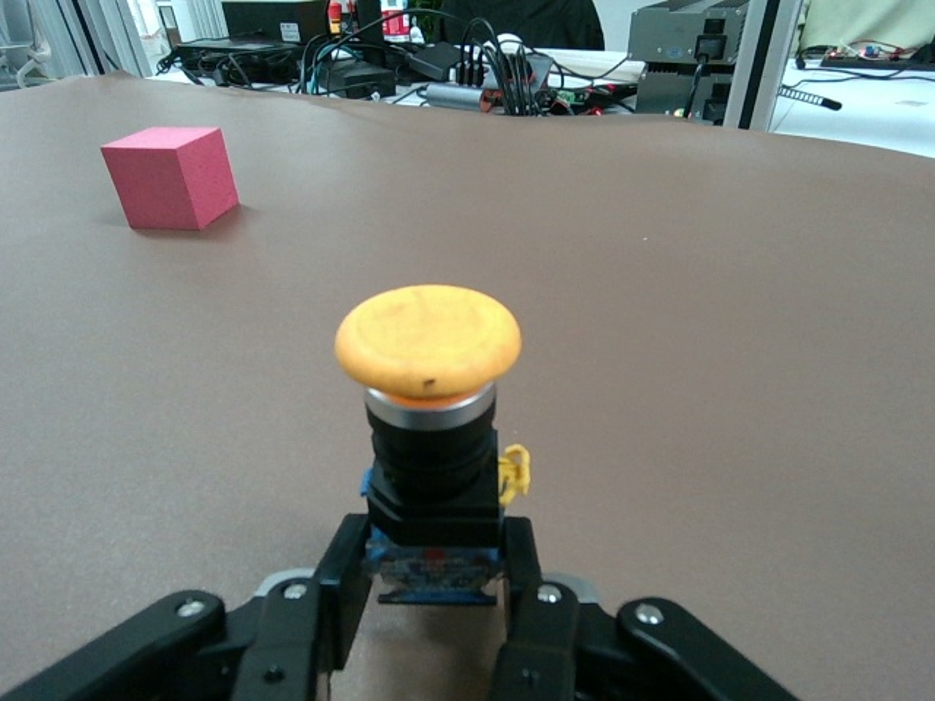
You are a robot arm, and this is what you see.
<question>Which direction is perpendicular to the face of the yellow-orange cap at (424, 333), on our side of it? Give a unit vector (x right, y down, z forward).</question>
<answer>x=-0.01, y=-0.82, z=-0.58</answer>
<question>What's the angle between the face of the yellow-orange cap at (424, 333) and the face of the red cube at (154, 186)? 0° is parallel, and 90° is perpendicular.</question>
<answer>90°</answer>
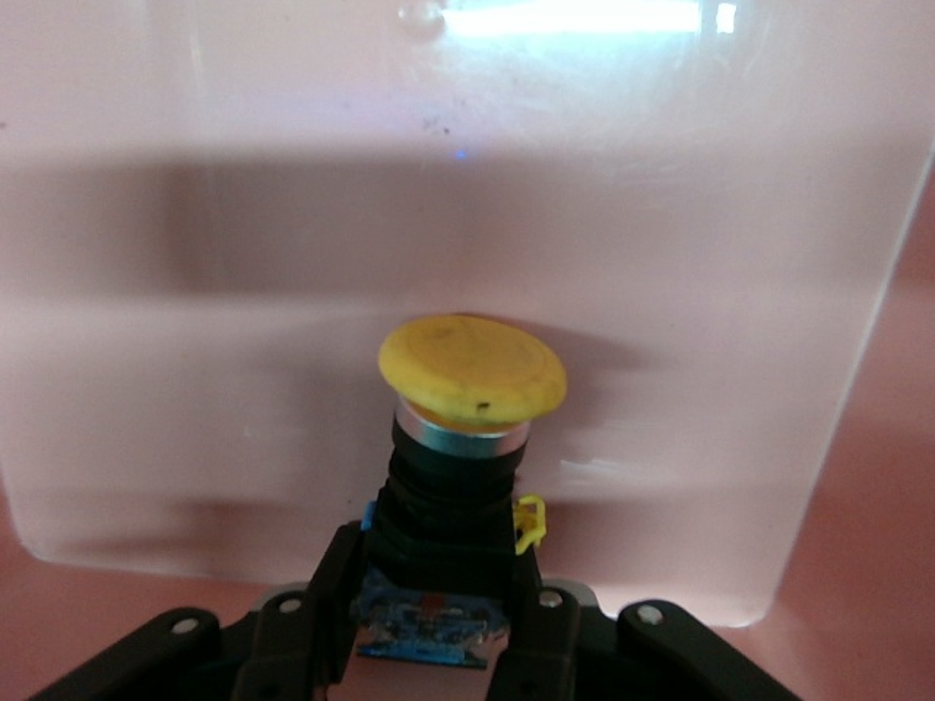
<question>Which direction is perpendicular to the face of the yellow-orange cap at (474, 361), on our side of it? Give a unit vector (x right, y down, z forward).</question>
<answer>x=0.09, y=-0.73, z=-0.68</answer>
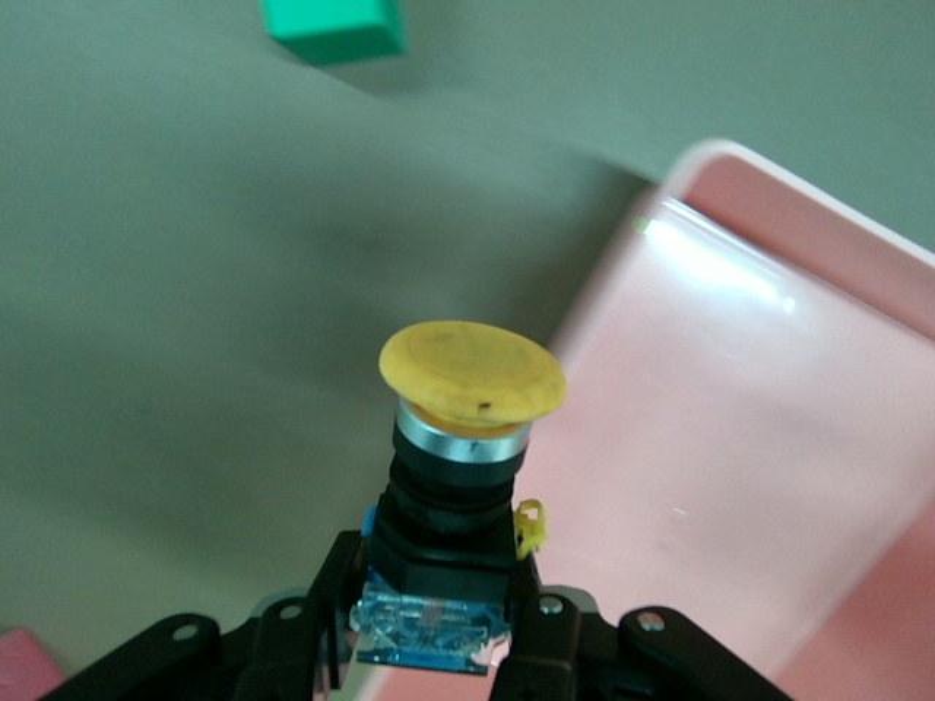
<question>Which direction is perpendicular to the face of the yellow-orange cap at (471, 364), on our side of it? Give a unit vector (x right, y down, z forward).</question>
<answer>x=0.12, y=-0.85, z=-0.51</answer>
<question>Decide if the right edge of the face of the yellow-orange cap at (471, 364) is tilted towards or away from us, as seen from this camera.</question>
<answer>away from us</answer>
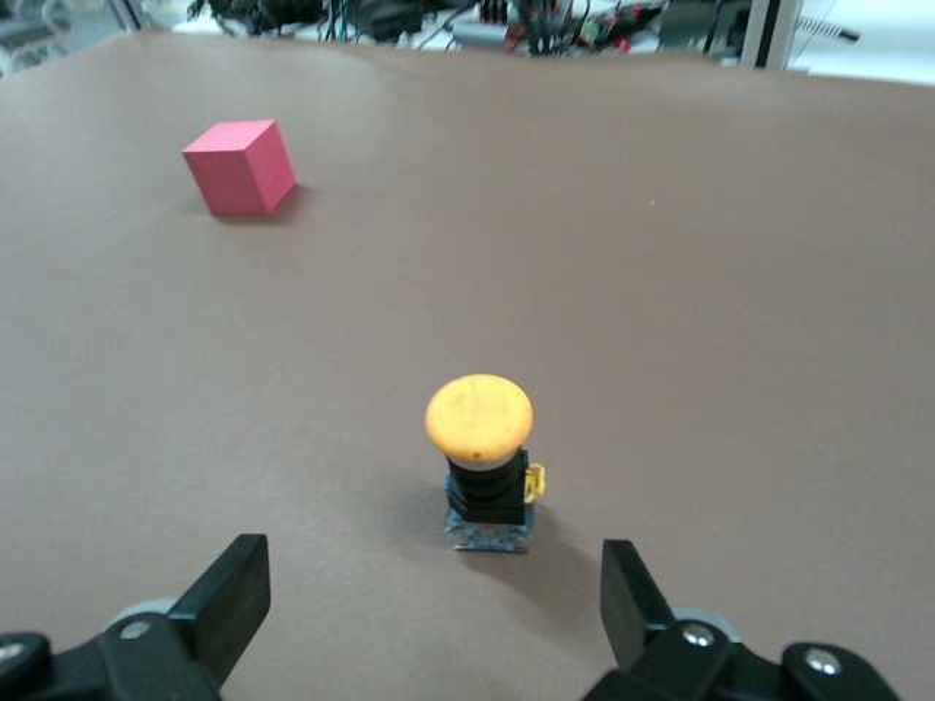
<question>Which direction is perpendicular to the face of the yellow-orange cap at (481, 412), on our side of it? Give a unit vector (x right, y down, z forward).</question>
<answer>x=-0.14, y=-0.70, z=-0.70</answer>
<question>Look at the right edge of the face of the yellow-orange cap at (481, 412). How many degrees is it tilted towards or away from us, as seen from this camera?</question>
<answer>9° towards us</answer>
